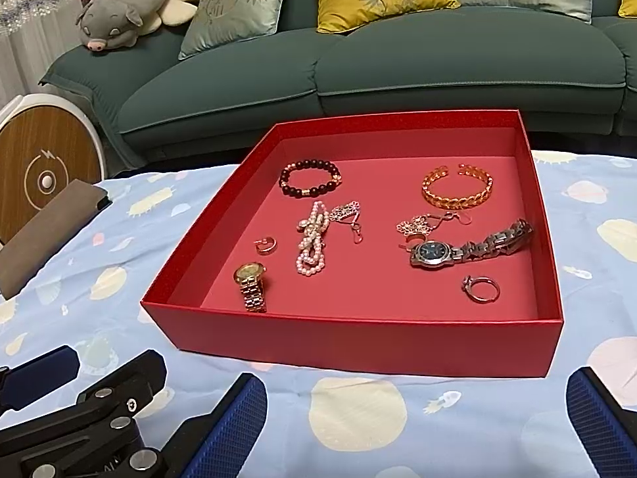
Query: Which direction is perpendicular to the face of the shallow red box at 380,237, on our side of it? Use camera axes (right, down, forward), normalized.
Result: x=-0.26, y=-0.75, z=-0.61
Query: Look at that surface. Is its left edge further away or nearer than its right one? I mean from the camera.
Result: Further away
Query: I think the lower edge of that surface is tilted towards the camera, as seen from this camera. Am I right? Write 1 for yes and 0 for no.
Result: 1
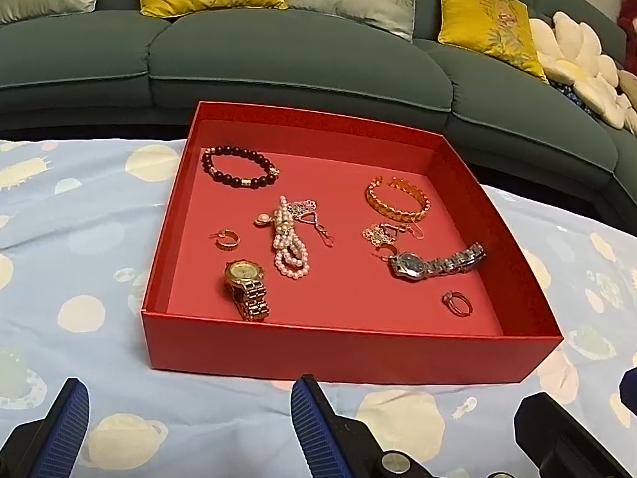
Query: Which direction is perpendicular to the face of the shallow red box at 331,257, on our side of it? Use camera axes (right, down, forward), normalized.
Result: x=0.21, y=-0.74, z=-0.64
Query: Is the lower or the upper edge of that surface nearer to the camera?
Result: The lower edge
